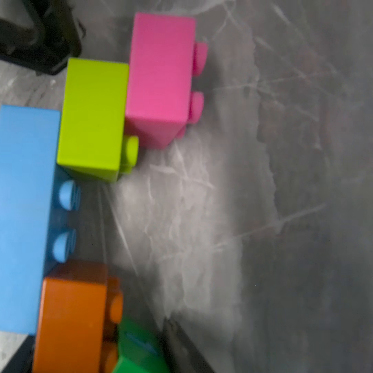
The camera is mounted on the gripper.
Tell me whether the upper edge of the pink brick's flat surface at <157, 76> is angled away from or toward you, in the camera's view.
away from me
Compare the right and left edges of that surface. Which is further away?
the right edge
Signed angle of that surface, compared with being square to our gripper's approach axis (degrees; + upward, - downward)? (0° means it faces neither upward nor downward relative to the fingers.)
30
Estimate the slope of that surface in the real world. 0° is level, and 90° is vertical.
2 degrees
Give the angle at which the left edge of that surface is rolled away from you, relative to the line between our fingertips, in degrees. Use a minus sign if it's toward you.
1
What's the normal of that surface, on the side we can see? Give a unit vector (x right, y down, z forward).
(0.32, -0.12, -0.94)
